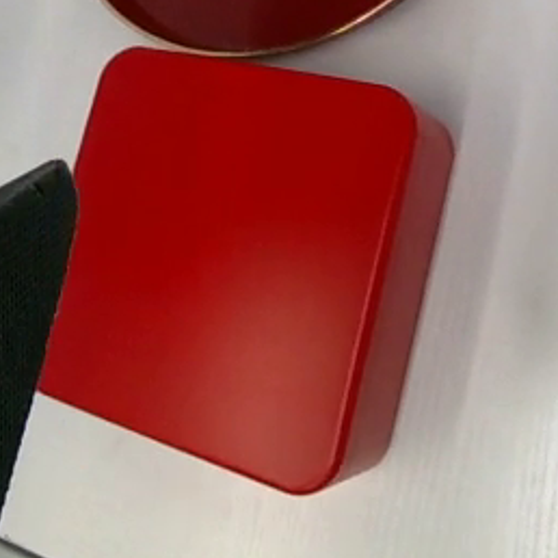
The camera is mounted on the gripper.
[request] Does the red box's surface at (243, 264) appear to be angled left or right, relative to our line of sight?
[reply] Left.
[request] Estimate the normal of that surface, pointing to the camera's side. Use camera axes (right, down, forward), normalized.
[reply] (-0.44, -0.05, -0.90)
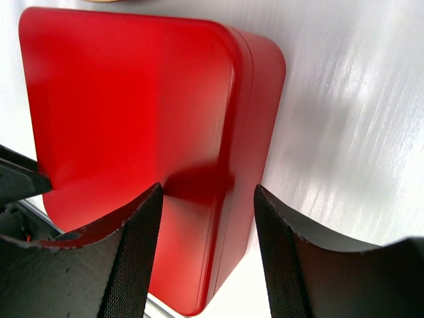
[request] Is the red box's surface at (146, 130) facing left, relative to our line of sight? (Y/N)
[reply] Y
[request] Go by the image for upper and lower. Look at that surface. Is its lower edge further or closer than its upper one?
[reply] Further.
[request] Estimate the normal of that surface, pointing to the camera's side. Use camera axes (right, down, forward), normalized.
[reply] (-0.52, 0.27, -0.81)
